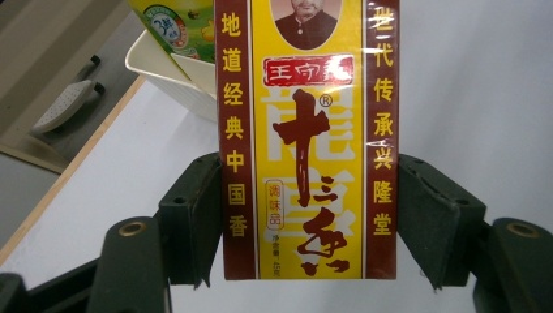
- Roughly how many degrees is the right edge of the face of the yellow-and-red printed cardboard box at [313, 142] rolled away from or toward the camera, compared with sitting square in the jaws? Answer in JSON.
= {"direction": "toward", "degrees": 3}
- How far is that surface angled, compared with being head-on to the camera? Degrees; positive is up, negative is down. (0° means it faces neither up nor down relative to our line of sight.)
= -2
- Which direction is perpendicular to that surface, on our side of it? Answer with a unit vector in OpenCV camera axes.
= x=-0.05, y=0.08, z=-1.00
